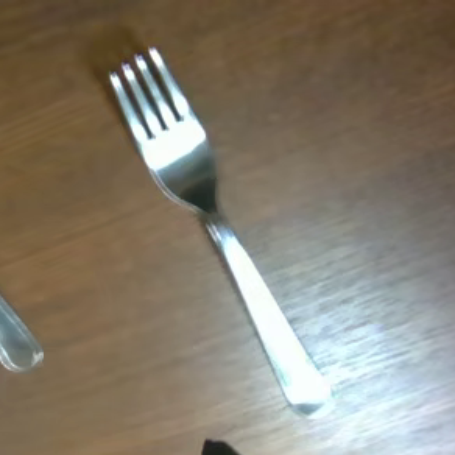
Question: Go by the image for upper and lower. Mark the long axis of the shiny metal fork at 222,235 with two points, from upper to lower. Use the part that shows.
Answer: 127,62 and 320,415

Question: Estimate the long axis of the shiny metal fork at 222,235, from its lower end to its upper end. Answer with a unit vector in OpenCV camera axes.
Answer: x=-0.45, y=-0.84, z=-0.31

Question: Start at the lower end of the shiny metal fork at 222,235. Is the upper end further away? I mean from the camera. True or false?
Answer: false

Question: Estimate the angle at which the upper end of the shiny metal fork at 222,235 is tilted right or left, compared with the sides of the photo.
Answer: left by 29 degrees

